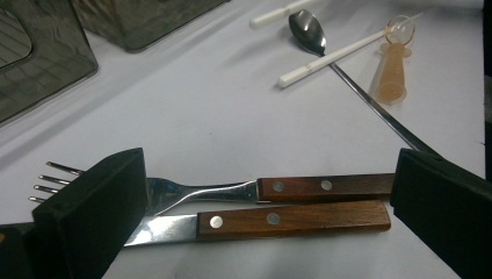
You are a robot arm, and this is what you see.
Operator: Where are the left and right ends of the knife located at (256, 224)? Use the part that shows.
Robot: (126, 233) and (388, 213)
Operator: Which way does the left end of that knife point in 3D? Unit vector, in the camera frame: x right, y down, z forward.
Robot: (-1.00, 0.05, -0.07)
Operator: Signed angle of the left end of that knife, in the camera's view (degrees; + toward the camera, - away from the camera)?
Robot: 7
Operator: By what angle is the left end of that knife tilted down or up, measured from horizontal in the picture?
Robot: down by 4 degrees
